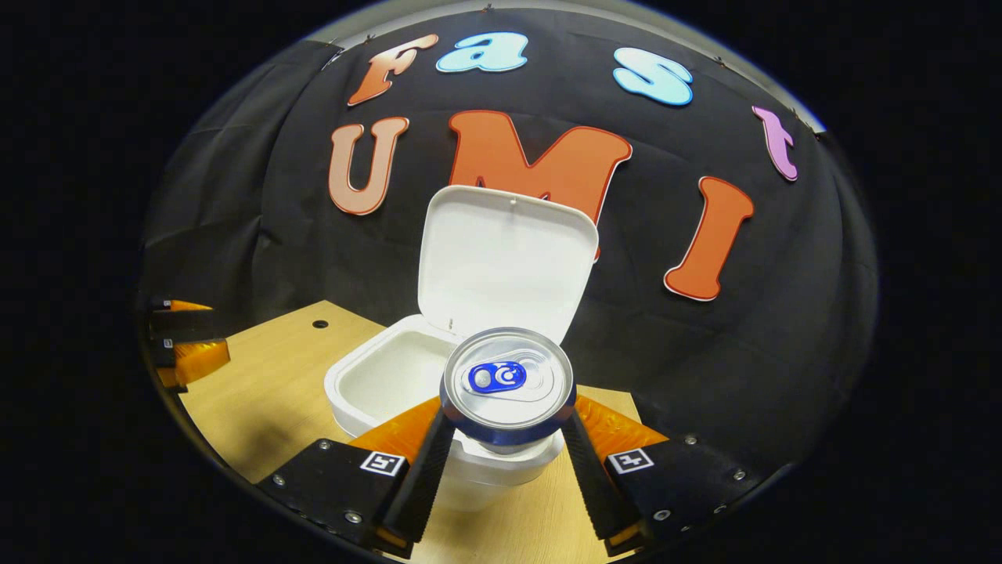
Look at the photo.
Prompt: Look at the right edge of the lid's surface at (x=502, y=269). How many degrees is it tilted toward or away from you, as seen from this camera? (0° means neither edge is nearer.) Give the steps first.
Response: Normal (right, down, forward): (-0.25, 0.28, -0.93)
Result: 14 deg toward

